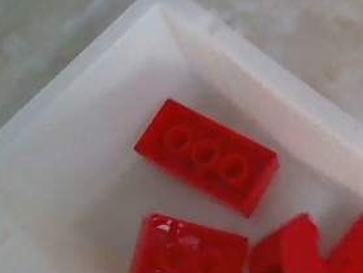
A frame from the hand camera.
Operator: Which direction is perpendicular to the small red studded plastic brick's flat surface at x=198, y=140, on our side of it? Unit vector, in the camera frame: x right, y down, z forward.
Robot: [-0.26, -0.25, -0.93]
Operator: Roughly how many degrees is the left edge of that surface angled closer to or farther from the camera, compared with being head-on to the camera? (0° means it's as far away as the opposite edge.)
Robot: 14° farther.
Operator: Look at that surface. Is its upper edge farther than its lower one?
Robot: Yep.
